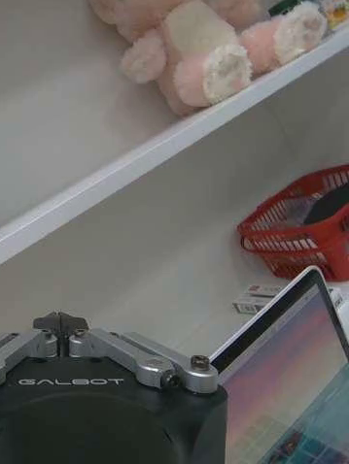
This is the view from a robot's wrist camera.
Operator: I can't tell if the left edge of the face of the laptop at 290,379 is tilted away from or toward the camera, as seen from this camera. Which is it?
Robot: Toward.
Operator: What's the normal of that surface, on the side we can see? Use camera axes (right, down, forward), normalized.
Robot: (0.64, -0.04, -0.77)
